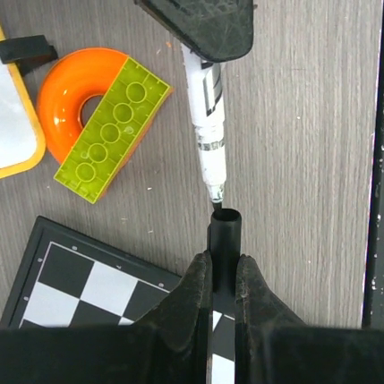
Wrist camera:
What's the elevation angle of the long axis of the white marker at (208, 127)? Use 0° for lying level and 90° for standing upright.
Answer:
23°.
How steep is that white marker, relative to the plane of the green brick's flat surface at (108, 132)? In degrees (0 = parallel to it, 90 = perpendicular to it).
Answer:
24°.
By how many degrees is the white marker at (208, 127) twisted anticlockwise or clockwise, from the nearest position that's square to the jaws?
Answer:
5° anticlockwise.
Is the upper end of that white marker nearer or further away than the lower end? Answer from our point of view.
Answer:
Nearer.
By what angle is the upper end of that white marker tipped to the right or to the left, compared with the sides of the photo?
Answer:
7° left.
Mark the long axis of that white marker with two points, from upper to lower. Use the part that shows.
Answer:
(198, 43) and (218, 205)
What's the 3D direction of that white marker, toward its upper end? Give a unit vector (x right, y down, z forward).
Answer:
x=-0.14, y=-0.82, z=-0.56
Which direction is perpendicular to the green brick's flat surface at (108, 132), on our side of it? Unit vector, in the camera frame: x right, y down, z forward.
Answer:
x=-0.07, y=0.19, z=-0.98
